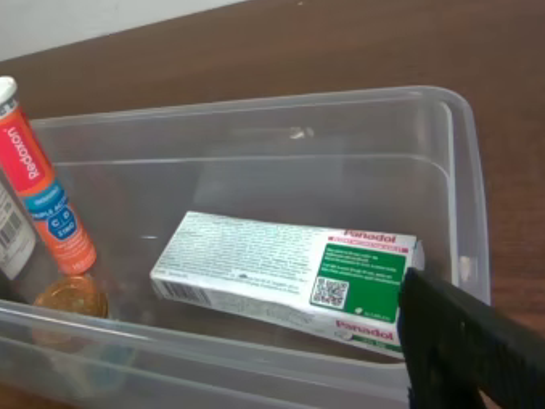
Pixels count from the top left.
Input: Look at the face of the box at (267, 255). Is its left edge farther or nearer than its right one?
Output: farther
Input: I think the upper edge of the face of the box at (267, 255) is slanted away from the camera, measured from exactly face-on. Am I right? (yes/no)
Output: yes
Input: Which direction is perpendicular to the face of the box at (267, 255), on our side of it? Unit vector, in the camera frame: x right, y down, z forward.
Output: [-0.26, -0.68, -0.69]
